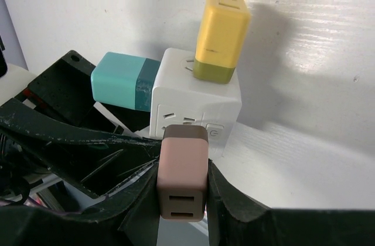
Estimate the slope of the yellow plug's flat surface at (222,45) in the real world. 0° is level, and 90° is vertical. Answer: 36 degrees
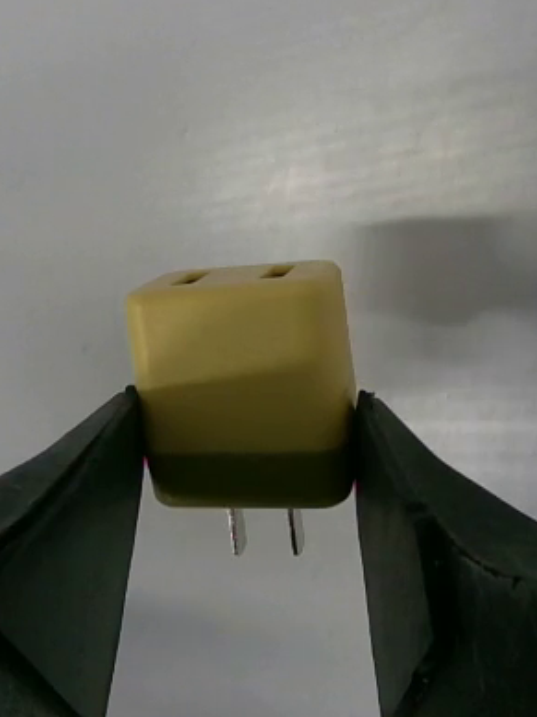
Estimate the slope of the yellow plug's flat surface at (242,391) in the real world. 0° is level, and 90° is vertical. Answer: 20 degrees
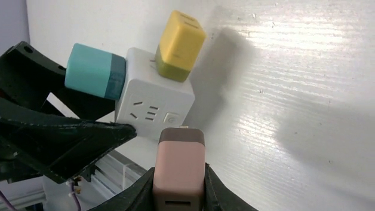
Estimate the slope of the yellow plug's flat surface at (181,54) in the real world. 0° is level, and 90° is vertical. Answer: 61 degrees
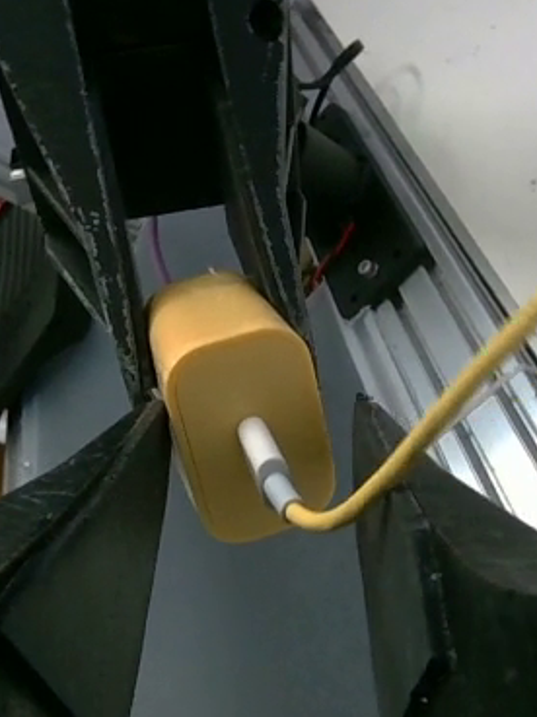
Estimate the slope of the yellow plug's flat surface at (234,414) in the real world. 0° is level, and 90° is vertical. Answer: 76 degrees
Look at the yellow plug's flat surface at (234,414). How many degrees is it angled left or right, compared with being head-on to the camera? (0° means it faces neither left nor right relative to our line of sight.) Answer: right by 12 degrees
